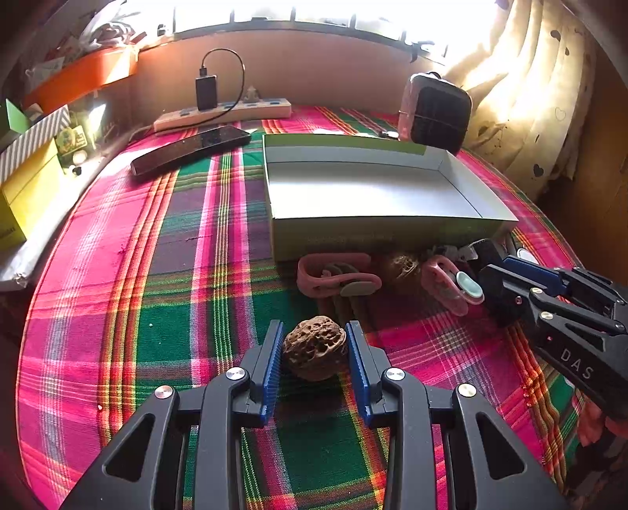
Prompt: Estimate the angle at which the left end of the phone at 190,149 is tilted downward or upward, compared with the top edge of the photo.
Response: Down by 19 degrees.

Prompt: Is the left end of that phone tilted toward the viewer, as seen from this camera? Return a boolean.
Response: True

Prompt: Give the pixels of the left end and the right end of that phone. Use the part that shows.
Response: 132,173 and 250,132

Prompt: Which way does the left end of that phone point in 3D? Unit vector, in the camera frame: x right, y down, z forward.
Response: (-0.75, 0.43, -0.51)

